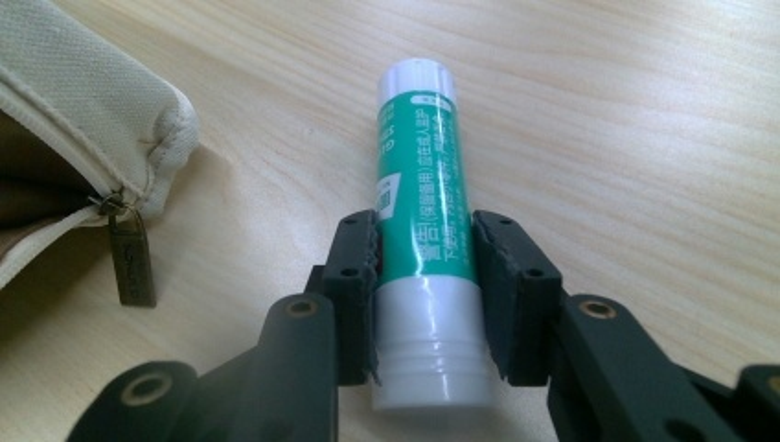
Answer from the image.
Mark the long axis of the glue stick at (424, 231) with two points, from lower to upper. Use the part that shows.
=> (435, 408) and (412, 59)
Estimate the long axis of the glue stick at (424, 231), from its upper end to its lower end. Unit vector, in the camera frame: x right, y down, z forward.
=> x=0.02, y=0.89, z=-0.45
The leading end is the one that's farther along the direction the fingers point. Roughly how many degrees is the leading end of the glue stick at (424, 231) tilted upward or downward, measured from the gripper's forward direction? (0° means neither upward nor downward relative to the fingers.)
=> 45° up
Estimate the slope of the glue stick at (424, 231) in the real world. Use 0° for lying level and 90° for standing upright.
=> 3°
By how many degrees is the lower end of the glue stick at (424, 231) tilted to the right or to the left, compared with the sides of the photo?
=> 4° right
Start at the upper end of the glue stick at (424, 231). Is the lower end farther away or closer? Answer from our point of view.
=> closer
